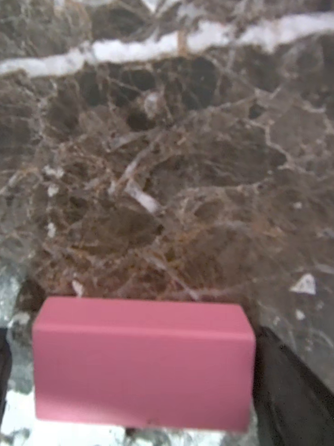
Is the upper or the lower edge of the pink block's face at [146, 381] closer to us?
Upper
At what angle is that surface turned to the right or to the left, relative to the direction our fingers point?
2° left
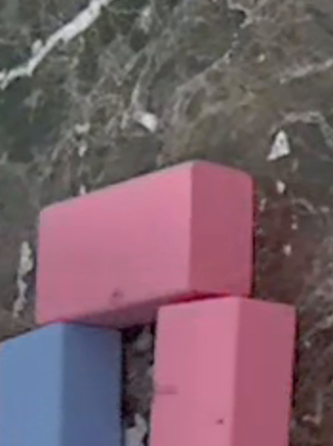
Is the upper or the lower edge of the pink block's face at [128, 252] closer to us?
Lower
